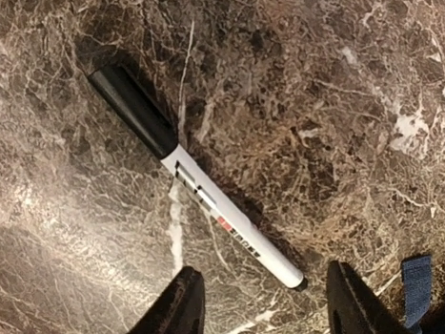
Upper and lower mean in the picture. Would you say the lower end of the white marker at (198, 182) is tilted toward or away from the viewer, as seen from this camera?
away
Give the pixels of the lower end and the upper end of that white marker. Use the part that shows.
(303, 289) and (102, 65)
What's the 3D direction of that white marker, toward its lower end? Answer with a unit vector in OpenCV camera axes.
x=0.60, y=0.71, z=0.36
